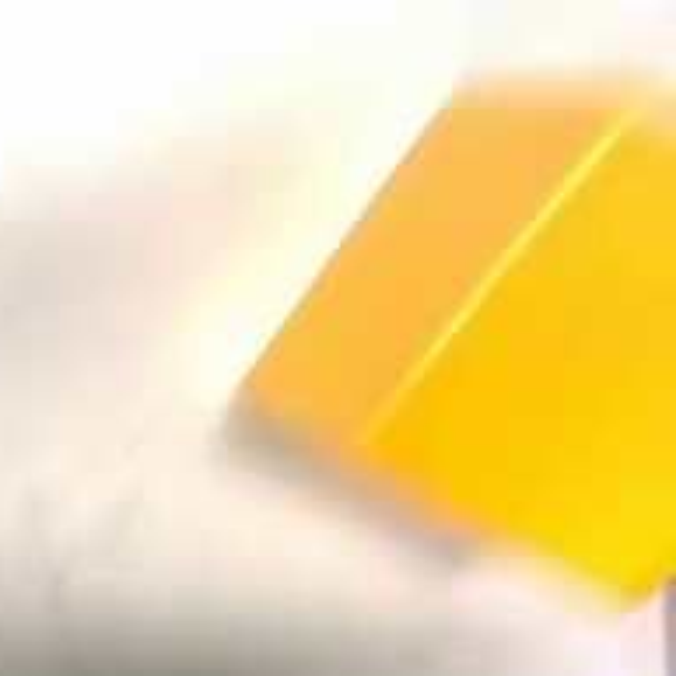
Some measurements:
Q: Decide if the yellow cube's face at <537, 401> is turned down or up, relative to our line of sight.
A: down
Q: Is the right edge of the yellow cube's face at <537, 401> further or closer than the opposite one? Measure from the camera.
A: further
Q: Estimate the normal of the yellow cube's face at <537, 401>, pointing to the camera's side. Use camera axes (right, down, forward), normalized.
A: [0.33, 0.20, -0.92]
